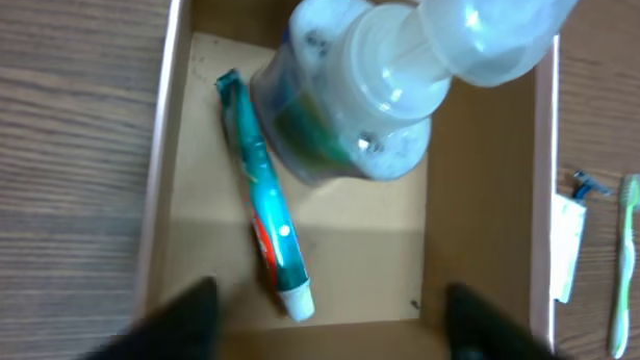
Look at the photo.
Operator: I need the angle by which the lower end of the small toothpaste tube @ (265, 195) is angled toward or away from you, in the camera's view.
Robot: Toward me by 3°
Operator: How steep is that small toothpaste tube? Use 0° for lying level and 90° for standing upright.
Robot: 6°
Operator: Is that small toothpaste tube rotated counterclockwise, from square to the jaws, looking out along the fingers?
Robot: Yes
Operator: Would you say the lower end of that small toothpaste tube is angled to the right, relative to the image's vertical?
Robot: Yes
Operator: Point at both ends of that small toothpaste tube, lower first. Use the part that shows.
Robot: (303, 320) and (227, 71)
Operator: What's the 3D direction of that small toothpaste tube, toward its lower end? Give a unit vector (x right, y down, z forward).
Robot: x=0.30, y=0.95, z=-0.04
